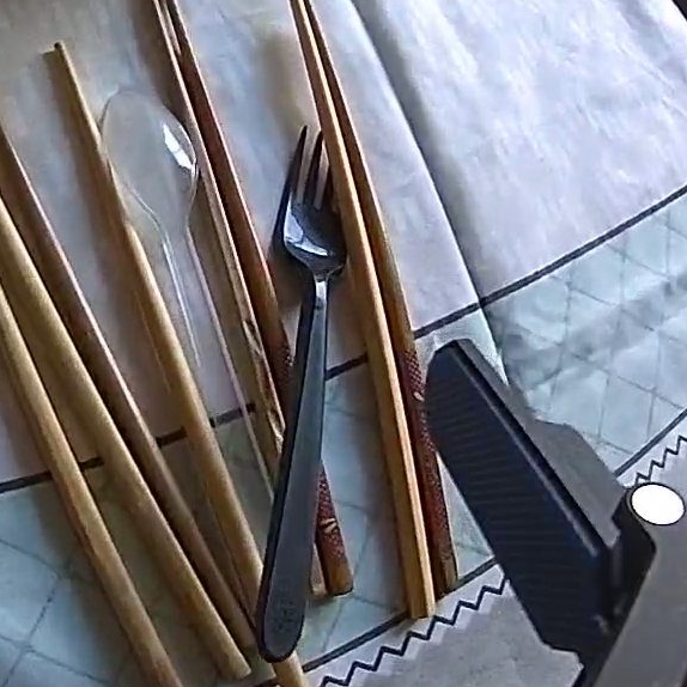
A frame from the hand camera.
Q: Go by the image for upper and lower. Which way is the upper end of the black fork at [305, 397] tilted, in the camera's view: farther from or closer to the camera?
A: Farther.
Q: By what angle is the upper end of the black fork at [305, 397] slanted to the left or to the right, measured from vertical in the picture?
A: Right by 4 deg.
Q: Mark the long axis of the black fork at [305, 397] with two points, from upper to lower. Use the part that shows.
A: [314, 128] and [278, 661]
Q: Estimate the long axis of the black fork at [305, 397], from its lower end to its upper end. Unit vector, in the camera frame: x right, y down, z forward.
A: x=0.00, y=-0.87, z=0.49
